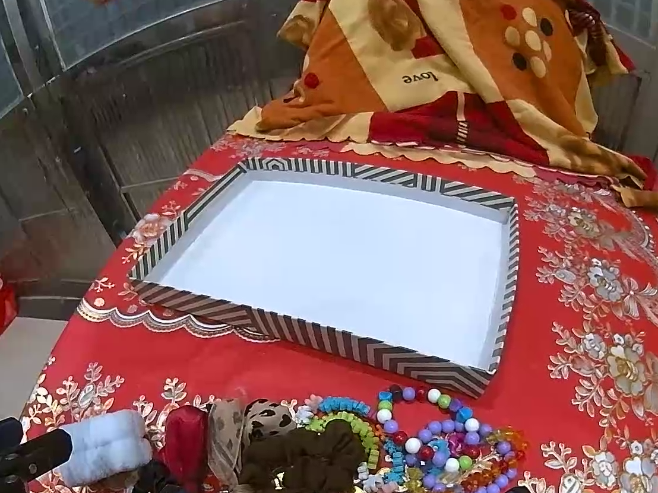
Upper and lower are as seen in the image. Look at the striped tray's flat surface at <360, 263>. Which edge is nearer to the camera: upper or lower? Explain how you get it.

Normal (right, down, forward): (-0.10, -0.76, -0.64)
Result: the lower edge

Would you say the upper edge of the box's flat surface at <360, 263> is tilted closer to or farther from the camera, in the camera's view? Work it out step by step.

Normal (right, down, forward): (-0.10, -0.76, -0.64)
Result: farther from the camera

